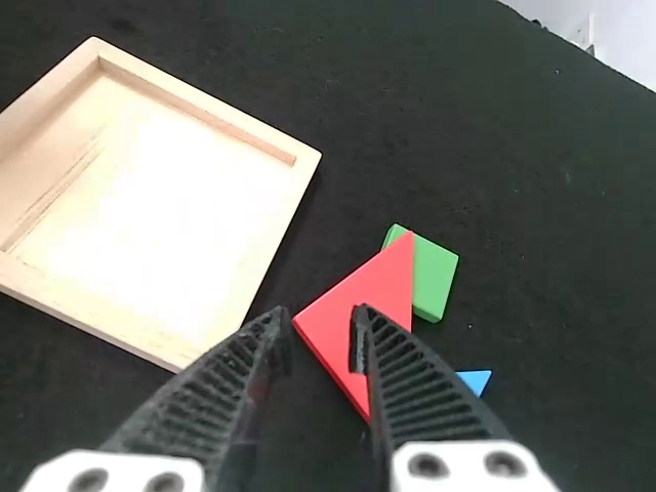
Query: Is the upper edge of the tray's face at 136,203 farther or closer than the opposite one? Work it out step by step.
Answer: Normal (right, down, forward): (0.30, -0.44, -0.84)
Result: Farther
